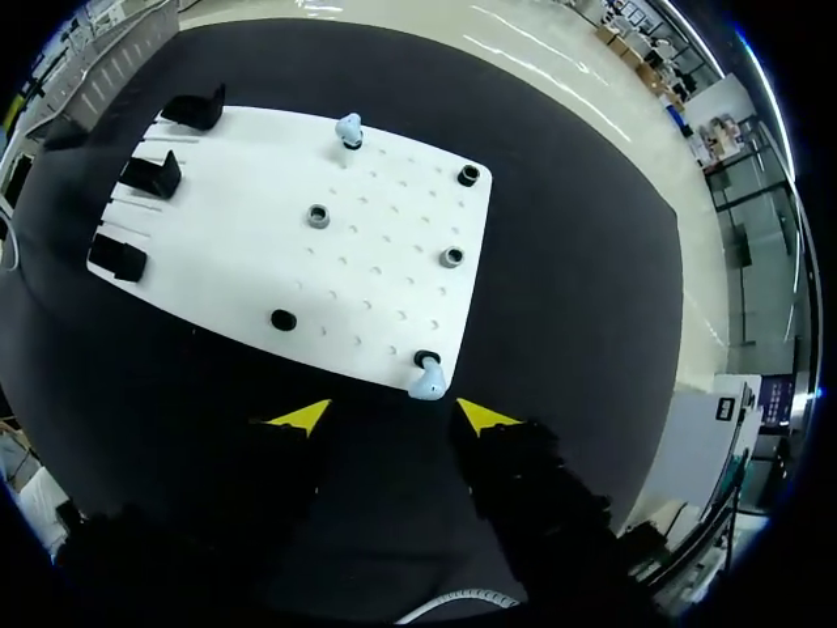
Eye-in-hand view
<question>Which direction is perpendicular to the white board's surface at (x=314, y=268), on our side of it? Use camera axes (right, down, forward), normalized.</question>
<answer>[0.26, -0.06, -0.96]</answer>
